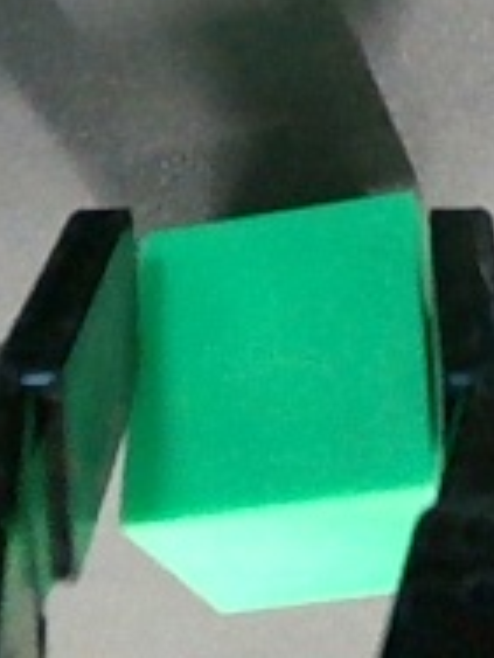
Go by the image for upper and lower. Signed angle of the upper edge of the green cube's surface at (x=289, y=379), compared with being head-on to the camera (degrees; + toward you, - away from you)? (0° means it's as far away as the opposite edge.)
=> -24
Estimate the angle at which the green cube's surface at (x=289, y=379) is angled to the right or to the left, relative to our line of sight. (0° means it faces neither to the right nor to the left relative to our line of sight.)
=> 11 deg to the left.
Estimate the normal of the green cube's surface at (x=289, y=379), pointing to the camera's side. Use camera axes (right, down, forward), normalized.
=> [-0.21, -0.43, -0.88]
